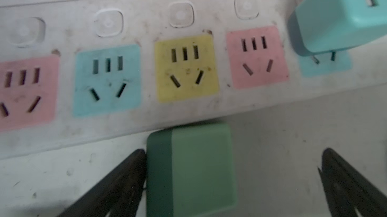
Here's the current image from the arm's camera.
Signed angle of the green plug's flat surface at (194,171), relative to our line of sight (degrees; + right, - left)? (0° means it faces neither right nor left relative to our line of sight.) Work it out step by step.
Normal (right, down, forward): x=-0.03, y=-0.09, z=-1.00
Result: -1
